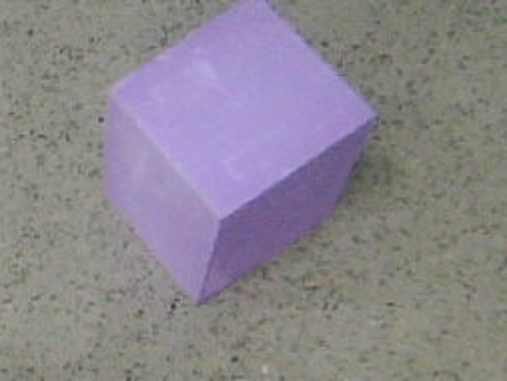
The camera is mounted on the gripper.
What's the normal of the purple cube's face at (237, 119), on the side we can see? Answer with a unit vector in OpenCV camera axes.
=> (0.16, -0.51, -0.84)
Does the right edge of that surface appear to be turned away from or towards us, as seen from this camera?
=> away
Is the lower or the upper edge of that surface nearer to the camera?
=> lower
